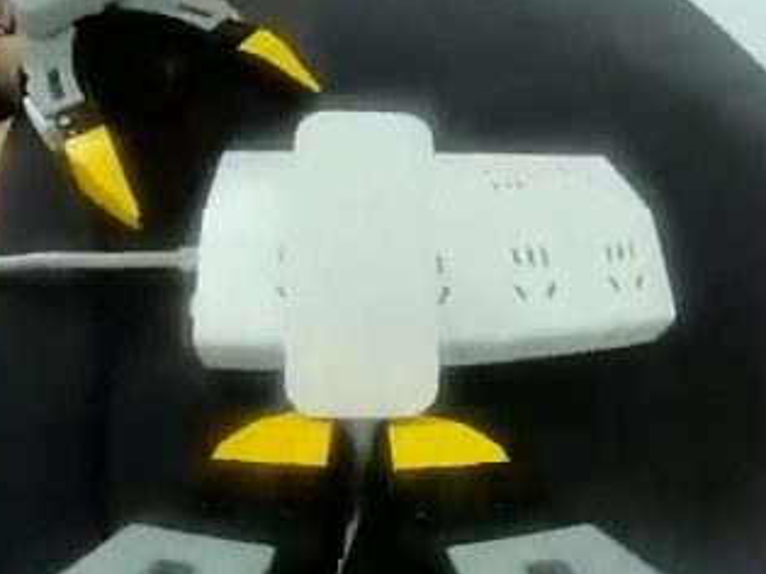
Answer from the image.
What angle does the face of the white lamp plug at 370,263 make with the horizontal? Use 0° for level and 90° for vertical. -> 29°
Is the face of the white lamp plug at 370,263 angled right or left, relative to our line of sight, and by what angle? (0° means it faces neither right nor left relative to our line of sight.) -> 0°
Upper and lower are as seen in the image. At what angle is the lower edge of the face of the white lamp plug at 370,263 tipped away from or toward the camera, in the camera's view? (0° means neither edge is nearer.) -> toward by 6°
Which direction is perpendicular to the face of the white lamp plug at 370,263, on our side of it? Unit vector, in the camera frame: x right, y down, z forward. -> x=0.02, y=-0.06, z=-1.00
